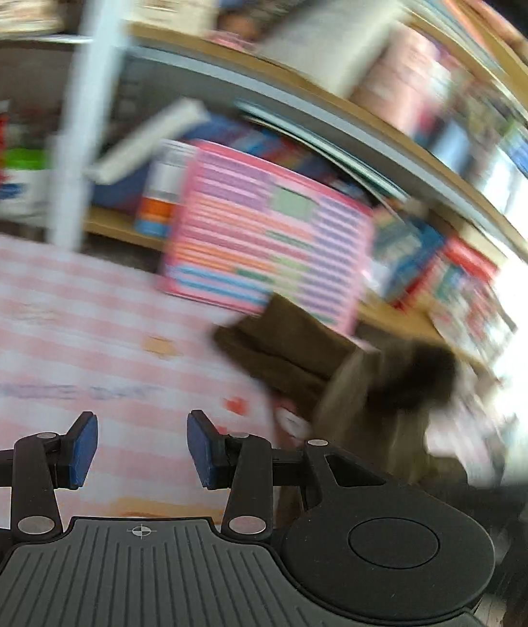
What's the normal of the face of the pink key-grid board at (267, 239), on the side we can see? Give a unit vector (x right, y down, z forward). (0.41, 0.17, -0.89)
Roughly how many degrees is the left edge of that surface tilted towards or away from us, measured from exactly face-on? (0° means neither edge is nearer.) Towards us by 25°
